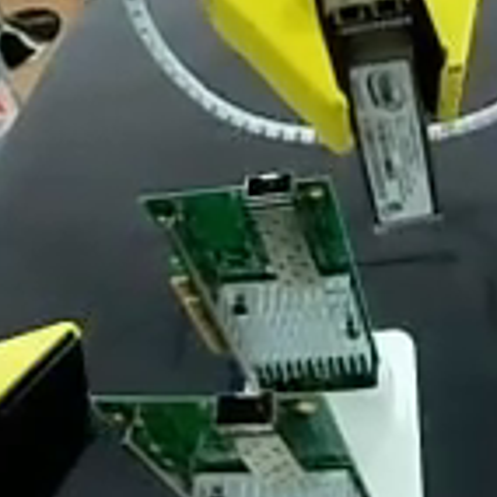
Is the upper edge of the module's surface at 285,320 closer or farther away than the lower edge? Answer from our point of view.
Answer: closer
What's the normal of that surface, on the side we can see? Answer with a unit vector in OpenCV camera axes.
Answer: (-0.07, 0.72, -0.69)
